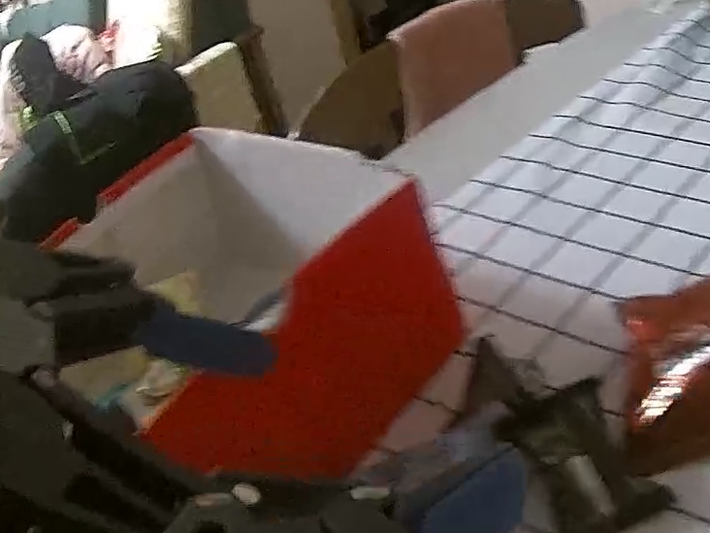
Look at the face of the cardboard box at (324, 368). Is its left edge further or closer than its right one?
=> closer
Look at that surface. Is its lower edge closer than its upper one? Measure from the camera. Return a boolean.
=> false
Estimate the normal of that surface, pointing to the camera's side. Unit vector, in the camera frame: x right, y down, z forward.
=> (0.61, 0.20, -0.77)
